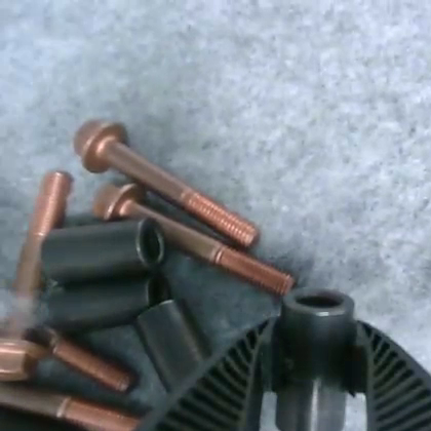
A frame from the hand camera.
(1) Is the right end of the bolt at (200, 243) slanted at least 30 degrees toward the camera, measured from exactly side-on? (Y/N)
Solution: N
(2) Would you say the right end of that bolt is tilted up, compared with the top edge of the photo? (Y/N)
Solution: N
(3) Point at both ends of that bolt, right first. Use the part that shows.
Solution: (289, 291) and (100, 188)
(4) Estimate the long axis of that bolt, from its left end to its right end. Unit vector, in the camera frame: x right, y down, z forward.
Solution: x=0.83, y=0.46, z=-0.33
